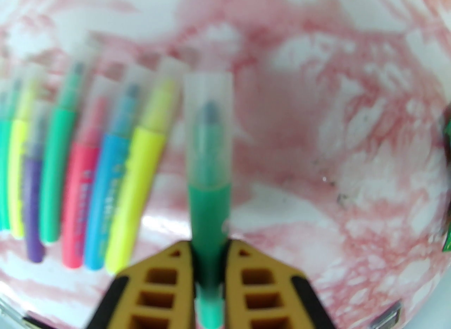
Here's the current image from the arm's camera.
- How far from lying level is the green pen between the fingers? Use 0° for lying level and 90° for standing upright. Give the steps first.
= Ends: upper (212, 72); lower (207, 328)
Axis, lower to upper (right, down, forward): [0.03, -0.95, -0.31]
Up: [0.07, 0.24, -0.97]
Result: 4°.
